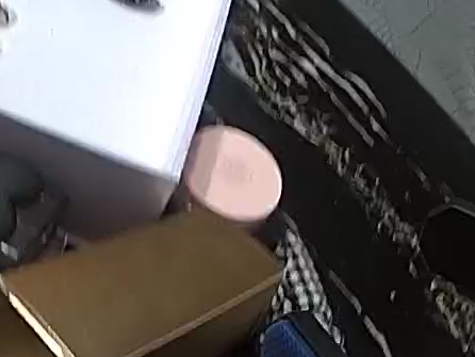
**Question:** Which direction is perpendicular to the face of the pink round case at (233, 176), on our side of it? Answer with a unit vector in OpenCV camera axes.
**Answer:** x=0.40, y=-0.58, z=-0.71

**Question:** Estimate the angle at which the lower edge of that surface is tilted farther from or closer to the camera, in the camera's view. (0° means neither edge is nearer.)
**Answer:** Closer by 39°

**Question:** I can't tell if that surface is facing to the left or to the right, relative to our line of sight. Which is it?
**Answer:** Right

